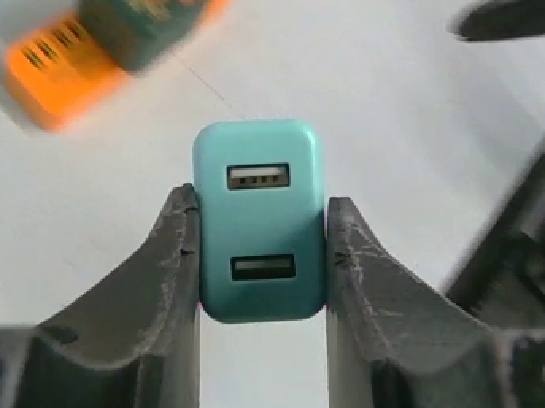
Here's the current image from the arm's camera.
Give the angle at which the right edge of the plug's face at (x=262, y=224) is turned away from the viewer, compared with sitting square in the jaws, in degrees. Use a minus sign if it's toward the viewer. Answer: 2
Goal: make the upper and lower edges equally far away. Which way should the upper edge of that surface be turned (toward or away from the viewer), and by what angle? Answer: turn it 2° away from the viewer
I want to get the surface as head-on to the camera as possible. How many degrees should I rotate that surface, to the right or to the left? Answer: 0°
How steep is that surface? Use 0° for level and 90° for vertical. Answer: 25°
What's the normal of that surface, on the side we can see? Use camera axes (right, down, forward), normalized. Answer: (0.01, 0.00, -1.00)
